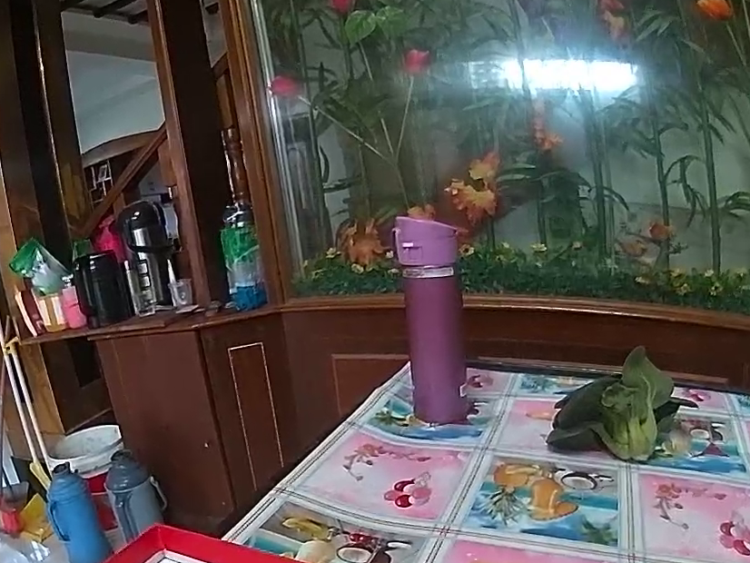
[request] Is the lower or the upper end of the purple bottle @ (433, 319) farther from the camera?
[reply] lower
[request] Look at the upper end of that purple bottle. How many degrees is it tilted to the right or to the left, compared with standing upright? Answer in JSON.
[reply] {"direction": "left", "degrees": 3}
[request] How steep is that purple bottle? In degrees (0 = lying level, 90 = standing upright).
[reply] 87°
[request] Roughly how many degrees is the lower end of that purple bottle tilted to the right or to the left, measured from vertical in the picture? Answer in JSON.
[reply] {"direction": "right", "degrees": 5}
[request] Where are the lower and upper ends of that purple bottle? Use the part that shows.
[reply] (440, 424) and (421, 214)
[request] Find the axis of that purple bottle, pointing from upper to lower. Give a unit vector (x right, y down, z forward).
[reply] [0.11, 0.98, 0.15]
